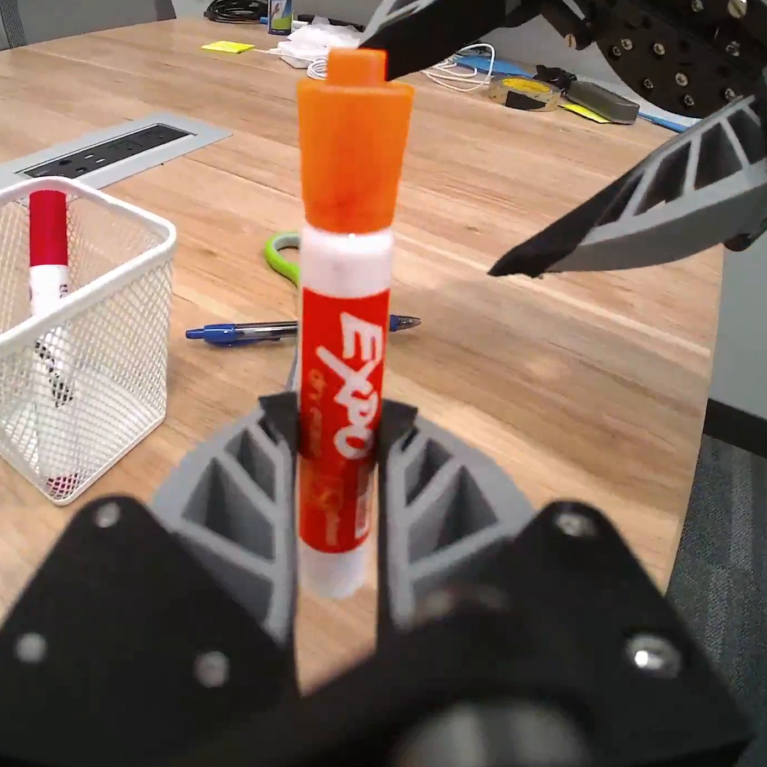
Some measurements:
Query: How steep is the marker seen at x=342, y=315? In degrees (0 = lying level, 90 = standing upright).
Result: 81°
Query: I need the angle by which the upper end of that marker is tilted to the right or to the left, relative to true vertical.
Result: to the left by 3°
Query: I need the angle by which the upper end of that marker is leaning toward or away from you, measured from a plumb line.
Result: away from me by 9°
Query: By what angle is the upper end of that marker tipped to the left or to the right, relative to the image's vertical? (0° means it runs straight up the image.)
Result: to the right by 3°
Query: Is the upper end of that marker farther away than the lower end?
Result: no
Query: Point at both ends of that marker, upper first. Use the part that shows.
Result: x=355, y=49 and x=329, y=596
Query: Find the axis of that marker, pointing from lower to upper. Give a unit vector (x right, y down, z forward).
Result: (0.08, -0.80, -0.59)
